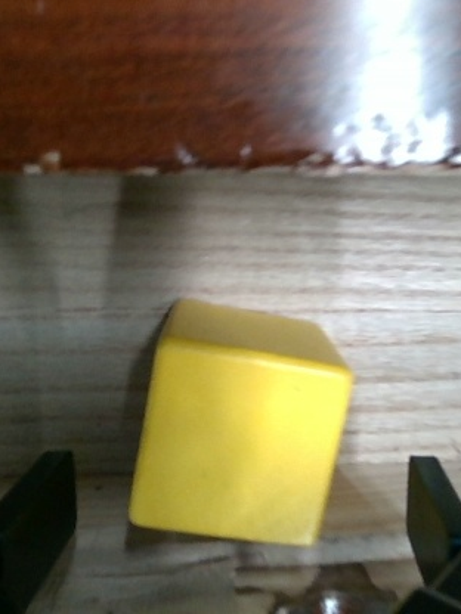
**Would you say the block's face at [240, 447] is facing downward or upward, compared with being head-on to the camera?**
downward

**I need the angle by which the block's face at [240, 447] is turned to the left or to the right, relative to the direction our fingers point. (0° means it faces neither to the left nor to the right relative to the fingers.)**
to the right by 6 degrees

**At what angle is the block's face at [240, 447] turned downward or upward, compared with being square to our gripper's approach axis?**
0 degrees

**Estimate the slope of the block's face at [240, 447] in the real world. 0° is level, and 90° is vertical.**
0 degrees

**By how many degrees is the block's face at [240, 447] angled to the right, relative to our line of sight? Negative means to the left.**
3

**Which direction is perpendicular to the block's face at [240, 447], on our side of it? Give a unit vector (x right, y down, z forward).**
x=0.02, y=0.19, z=-0.98

